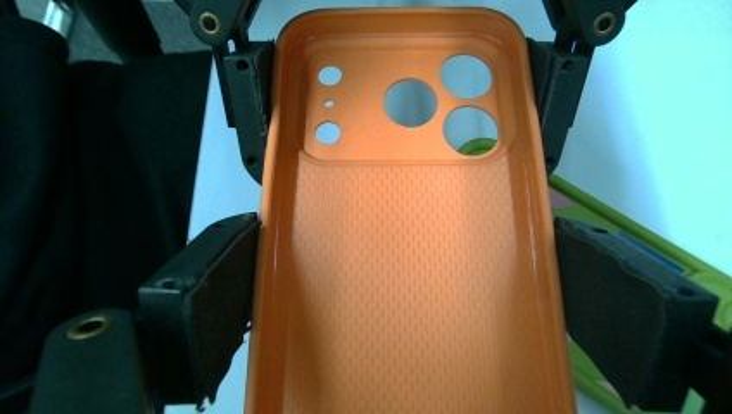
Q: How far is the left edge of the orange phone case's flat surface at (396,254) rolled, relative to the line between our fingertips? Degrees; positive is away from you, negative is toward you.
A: 2
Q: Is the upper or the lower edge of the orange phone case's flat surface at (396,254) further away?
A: Upper.
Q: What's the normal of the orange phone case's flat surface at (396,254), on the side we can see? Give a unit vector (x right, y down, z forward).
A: [-0.02, -0.27, -0.96]
